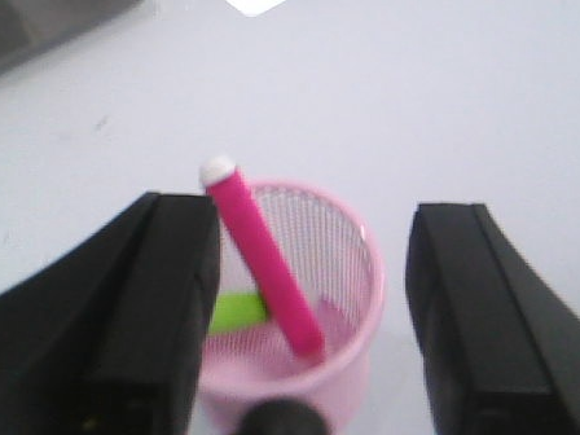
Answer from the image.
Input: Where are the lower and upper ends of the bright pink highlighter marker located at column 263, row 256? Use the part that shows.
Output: column 317, row 361 and column 212, row 159
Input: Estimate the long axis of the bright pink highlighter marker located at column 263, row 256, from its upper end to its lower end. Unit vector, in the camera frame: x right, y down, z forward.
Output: (0.39, 0.78, 0.49)
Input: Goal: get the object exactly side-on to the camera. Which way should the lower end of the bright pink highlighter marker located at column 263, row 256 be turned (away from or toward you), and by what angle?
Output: Turn it 32 degrees toward me.
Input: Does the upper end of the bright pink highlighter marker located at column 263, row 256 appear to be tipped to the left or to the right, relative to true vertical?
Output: Left.
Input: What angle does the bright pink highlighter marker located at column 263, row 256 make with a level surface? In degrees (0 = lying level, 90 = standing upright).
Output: 58 degrees.
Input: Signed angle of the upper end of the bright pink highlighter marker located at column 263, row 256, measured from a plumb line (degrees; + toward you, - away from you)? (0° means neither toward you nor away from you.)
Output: -29
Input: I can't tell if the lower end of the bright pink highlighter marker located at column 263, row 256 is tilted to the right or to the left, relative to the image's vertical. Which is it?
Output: Right.
